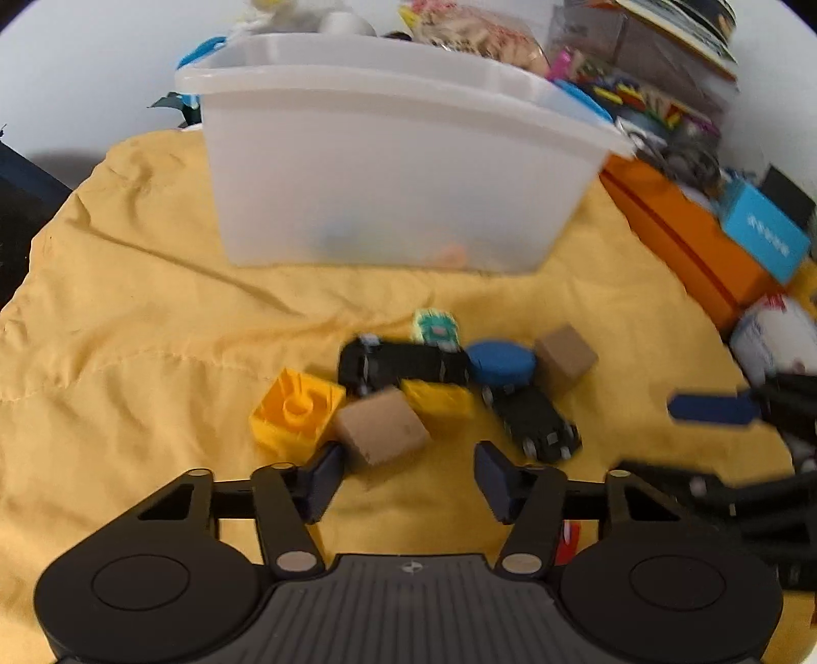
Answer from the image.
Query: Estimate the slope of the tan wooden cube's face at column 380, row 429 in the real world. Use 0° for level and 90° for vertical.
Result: 4 deg
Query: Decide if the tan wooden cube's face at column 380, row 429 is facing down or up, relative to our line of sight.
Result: Up
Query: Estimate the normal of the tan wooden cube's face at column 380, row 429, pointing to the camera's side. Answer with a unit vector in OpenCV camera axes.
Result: x=0.19, y=-0.59, z=-0.79
